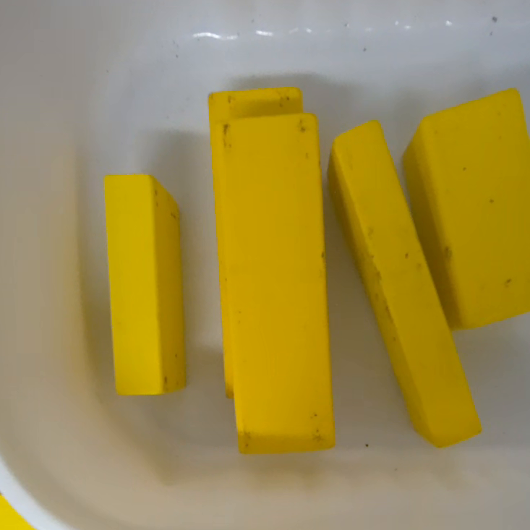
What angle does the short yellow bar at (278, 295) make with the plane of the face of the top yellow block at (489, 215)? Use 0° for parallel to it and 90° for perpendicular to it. 1°.
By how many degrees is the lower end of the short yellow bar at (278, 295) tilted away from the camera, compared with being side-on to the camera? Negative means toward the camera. -8
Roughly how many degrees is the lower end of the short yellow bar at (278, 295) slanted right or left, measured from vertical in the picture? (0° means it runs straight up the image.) 3° right.
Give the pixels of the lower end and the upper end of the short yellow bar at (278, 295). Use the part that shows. (287, 452) and (269, 115)
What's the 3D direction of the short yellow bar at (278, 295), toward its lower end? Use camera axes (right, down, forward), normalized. x=0.06, y=0.98, z=-0.18
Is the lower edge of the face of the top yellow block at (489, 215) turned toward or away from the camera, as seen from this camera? Toward.
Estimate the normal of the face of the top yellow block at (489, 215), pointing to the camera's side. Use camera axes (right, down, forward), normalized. x=-0.08, y=-0.16, z=-0.98
